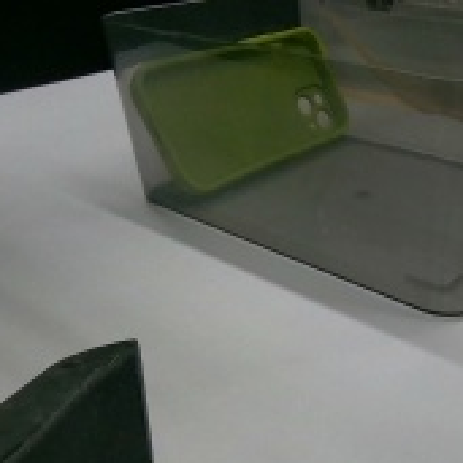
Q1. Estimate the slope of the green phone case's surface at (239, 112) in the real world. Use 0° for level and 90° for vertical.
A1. 89 degrees

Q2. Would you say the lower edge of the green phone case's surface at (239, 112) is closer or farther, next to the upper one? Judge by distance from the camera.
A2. farther

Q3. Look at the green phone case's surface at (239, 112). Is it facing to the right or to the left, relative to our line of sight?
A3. left

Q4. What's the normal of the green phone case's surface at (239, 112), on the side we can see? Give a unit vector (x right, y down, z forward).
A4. (-0.73, 0.39, -0.56)

